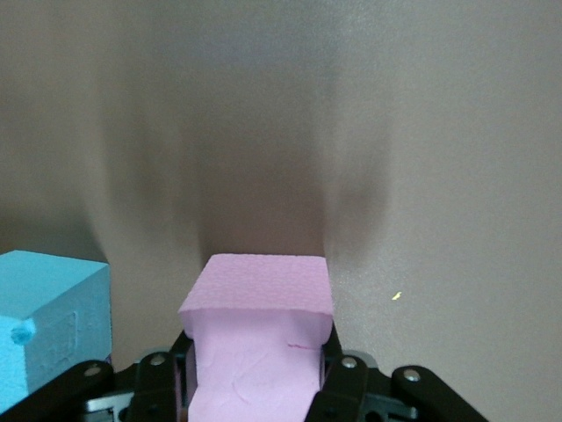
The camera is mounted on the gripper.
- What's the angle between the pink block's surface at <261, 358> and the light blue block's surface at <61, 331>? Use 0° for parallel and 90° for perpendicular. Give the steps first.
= Normal (right, down, forward): [-0.02, 0.20, -0.98]
Other normal: [0.99, 0.09, -0.07]
Result: 86 degrees
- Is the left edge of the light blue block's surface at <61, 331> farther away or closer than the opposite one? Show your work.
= Normal (right, down, forward): [0.99, 0.09, -0.07]
Result: Closer
